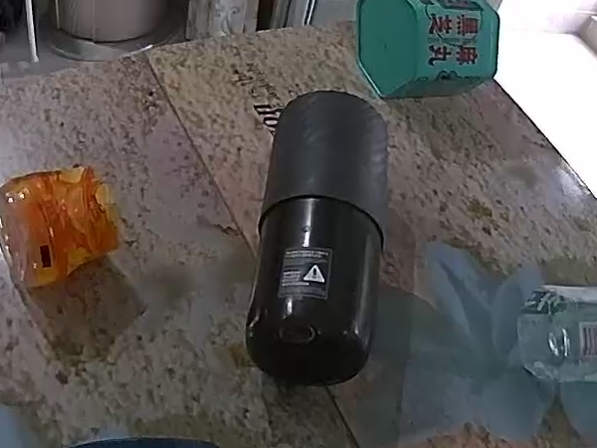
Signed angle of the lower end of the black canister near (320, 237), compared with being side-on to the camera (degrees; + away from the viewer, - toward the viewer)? -36
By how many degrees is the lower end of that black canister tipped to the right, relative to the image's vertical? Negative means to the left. -7
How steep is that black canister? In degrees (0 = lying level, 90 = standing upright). 5°.
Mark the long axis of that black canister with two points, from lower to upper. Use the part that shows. (300, 385) and (337, 90)
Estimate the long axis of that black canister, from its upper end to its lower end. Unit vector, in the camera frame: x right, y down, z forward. (-0.12, 0.82, -0.57)
